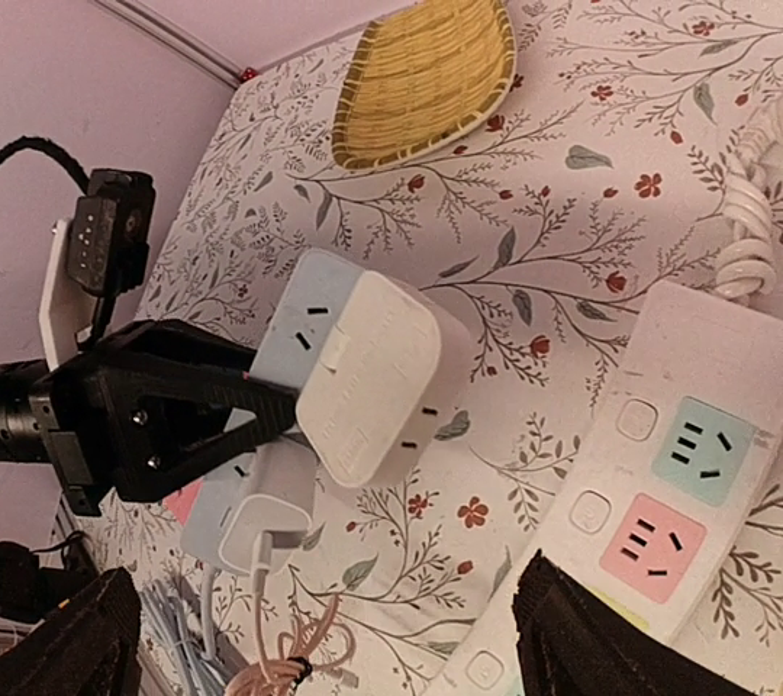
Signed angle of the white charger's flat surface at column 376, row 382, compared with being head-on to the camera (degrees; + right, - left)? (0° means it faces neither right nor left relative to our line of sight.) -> -47
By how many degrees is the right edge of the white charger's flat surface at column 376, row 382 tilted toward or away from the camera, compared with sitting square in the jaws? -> toward by 51°
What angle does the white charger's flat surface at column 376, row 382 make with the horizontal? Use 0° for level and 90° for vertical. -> 9°
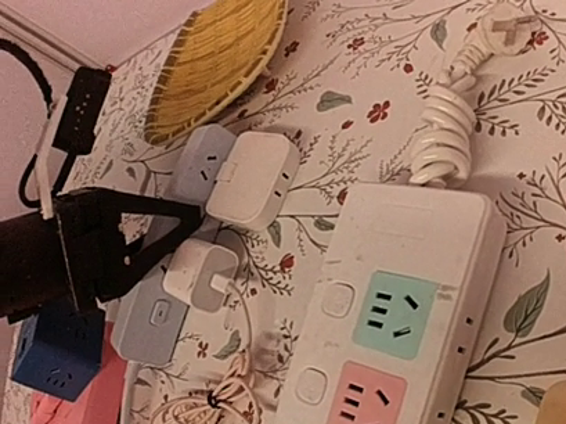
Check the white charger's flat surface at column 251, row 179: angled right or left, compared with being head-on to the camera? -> left
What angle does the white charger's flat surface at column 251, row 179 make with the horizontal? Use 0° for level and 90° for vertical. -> 10°
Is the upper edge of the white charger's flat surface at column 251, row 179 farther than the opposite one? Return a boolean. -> true
